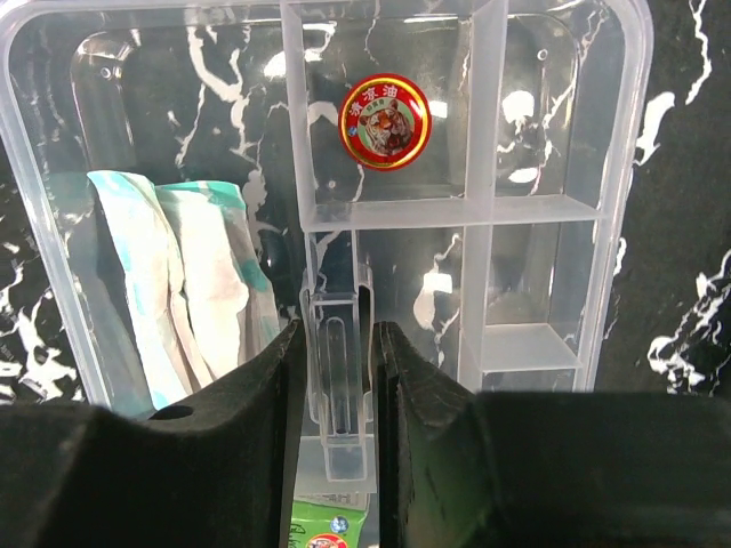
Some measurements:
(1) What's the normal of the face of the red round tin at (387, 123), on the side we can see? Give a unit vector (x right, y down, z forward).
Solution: [-0.09, 0.27, -0.96]
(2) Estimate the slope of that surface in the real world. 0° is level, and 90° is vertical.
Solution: 8°
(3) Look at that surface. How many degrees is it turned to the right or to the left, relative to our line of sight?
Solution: 3° left
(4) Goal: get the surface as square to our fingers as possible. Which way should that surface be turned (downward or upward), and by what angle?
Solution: turn it 34° down
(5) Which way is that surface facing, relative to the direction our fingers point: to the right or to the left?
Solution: left
